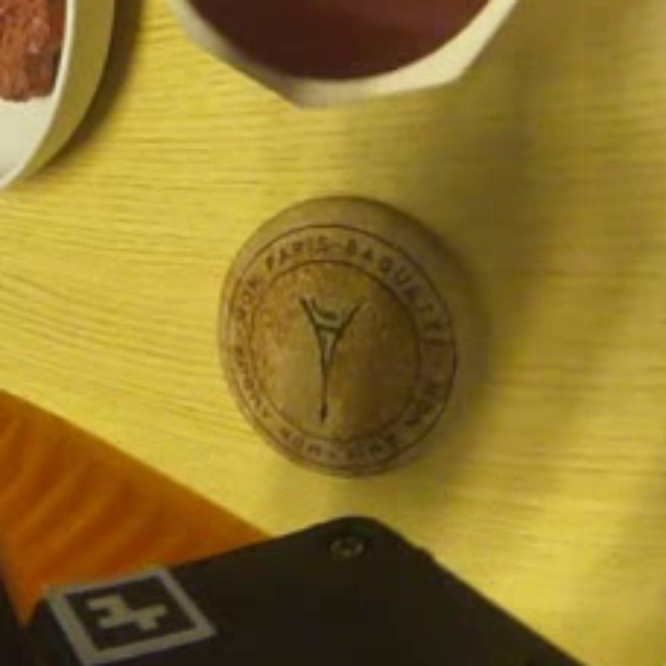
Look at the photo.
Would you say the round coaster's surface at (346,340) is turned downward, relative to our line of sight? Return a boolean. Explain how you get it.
Normal (right, down, forward): [-0.57, 0.35, -0.74]
Result: True

